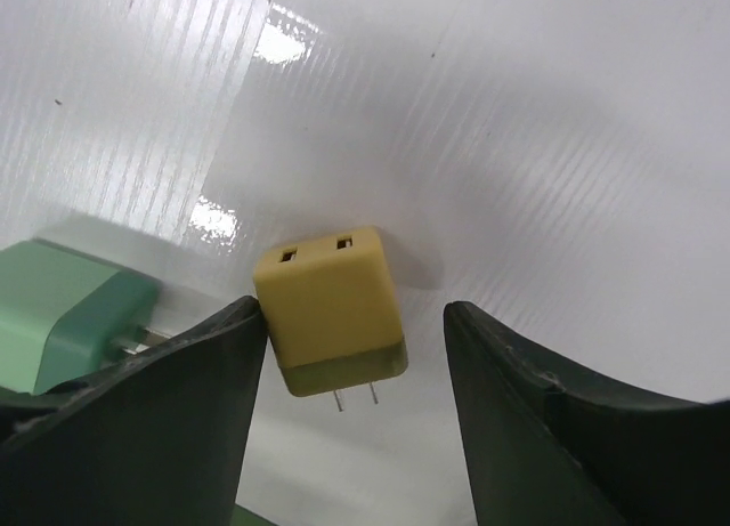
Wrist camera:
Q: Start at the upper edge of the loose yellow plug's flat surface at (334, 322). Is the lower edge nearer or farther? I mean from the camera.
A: farther
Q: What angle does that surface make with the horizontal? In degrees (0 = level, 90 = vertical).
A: 6°
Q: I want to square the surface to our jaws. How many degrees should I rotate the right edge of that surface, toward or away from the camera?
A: turn it toward the camera by 1°
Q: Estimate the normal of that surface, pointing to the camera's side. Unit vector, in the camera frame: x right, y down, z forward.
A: x=0.03, y=0.28, z=-0.96
